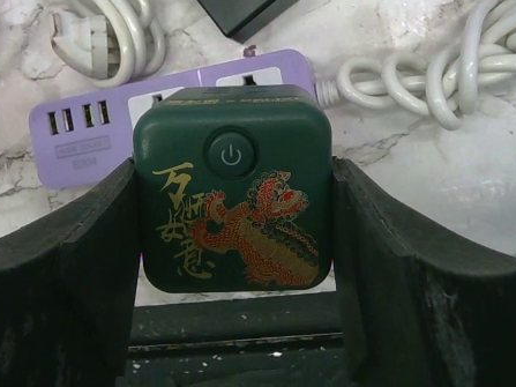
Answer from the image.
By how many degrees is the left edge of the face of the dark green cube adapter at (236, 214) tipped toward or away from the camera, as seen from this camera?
away by 5°
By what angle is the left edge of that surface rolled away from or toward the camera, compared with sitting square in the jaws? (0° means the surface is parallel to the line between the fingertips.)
away by 1°
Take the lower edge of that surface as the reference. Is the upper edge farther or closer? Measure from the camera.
closer
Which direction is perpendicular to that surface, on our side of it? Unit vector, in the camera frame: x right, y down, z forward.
[-0.04, 0.31, -0.95]
